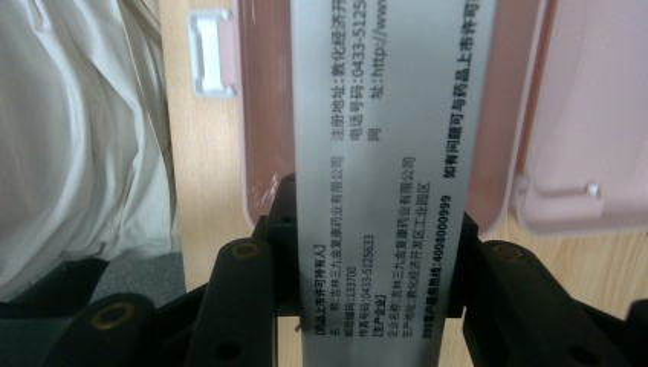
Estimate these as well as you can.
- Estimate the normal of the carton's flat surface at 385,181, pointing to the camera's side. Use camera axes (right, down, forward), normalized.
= x=-0.03, y=0.36, z=-0.93
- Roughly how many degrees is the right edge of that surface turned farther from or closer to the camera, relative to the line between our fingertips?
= Closer by 2 degrees.
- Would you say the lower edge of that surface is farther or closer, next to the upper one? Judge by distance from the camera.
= Farther.
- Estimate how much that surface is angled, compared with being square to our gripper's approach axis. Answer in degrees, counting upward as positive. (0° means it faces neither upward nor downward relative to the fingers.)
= -4
